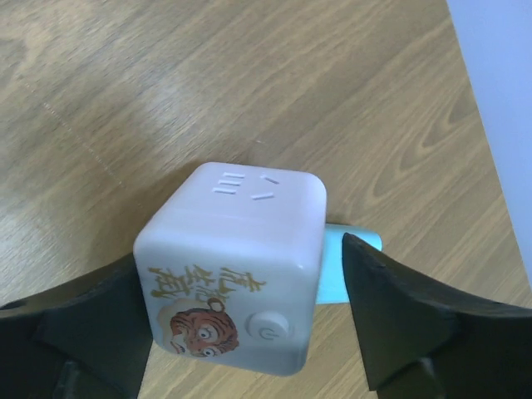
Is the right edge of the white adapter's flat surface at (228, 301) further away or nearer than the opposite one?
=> nearer
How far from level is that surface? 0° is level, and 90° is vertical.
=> 39°
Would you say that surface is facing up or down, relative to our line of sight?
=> down
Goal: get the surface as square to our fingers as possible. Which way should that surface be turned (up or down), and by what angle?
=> turn it 23° down
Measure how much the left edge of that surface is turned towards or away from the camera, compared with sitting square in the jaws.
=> 10° away
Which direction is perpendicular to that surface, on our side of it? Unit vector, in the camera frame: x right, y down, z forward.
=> (-0.19, 0.44, -0.88)
